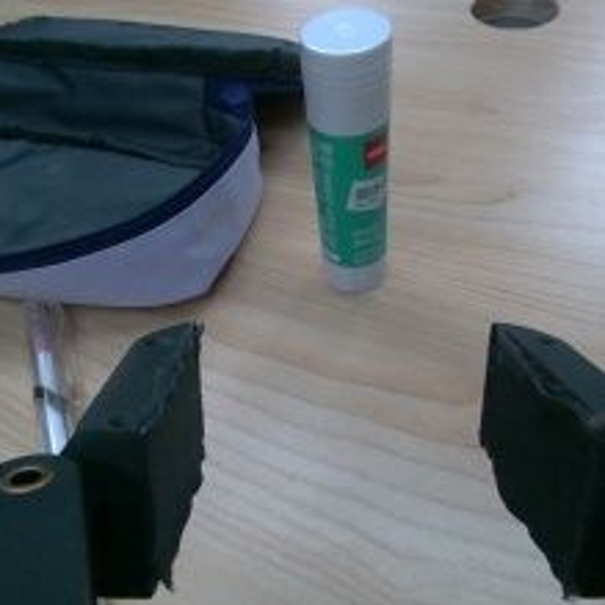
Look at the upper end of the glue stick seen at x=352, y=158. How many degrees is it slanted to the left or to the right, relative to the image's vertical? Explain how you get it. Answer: Ends: upper x=347, y=8; lower x=356, y=291
Result: 2 degrees to the left
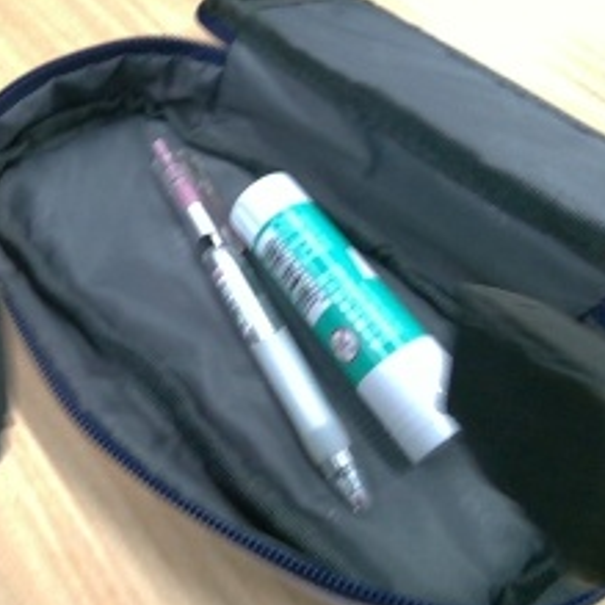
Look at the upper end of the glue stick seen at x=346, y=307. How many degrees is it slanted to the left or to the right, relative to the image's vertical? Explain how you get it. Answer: Ends: upper x=250, y=186; lower x=452, y=440
Result: 39 degrees to the left
